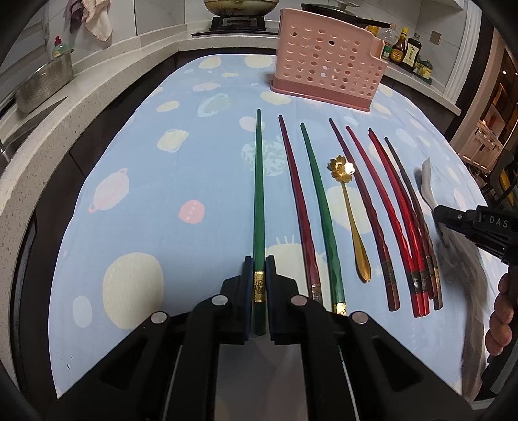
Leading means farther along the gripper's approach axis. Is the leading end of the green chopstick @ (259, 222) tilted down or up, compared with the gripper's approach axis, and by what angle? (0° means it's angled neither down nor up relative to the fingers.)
up by 41°
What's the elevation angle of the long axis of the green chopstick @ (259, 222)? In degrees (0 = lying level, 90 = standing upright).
0°
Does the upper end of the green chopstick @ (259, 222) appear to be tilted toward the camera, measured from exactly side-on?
no
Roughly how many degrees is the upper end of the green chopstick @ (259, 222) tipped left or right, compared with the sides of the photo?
0°
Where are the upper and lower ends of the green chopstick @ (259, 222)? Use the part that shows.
(258, 109) and (259, 335)
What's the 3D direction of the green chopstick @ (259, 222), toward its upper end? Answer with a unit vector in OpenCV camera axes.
(0.00, -0.83, 0.55)
